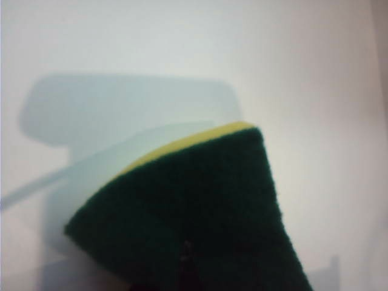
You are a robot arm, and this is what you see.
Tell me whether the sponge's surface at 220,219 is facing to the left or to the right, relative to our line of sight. Right.
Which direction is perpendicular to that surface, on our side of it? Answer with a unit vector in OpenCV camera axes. x=0.44, y=-0.03, z=-0.90
